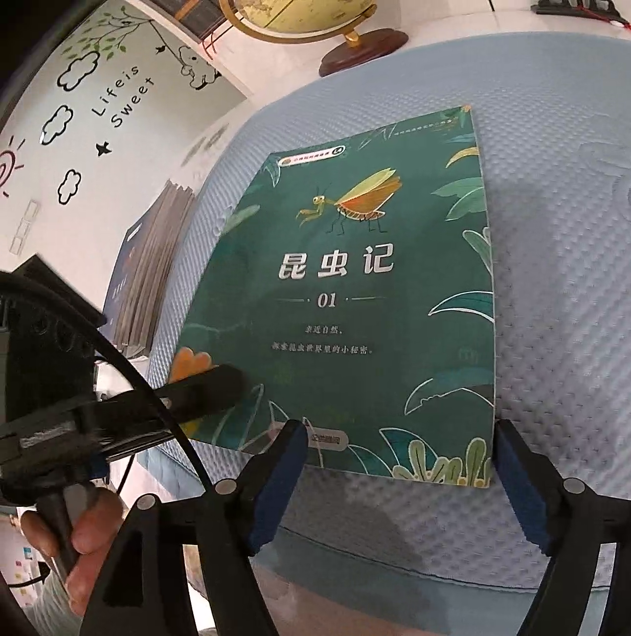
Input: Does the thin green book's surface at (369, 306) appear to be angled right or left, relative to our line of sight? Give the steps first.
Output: Normal (right, down, forward): [-0.51, -0.35, -0.78]
Result: left
